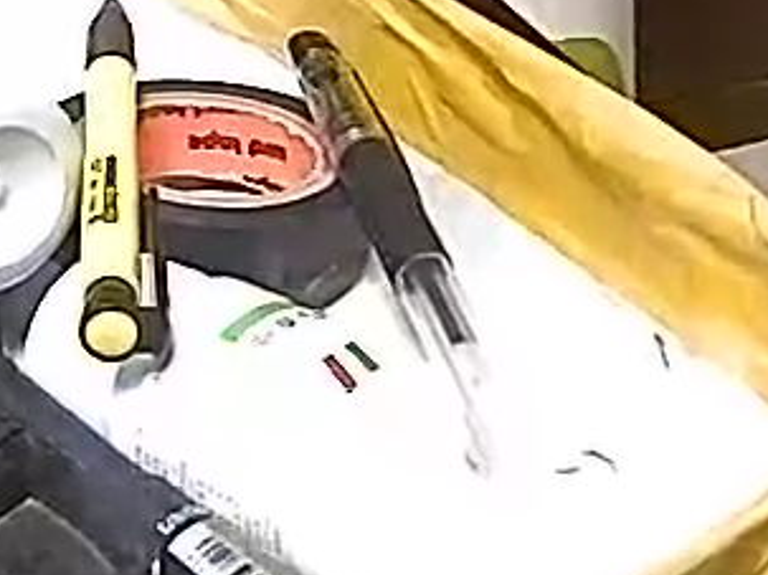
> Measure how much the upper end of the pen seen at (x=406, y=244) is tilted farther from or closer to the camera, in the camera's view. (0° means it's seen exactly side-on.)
Farther from the camera by 47 degrees
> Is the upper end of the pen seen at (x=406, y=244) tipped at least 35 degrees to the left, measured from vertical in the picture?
Nope
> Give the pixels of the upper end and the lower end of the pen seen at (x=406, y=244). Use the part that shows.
(x=306, y=27) and (x=502, y=463)
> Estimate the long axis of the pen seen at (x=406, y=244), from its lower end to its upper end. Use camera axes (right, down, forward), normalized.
[-0.28, -0.66, 0.70]
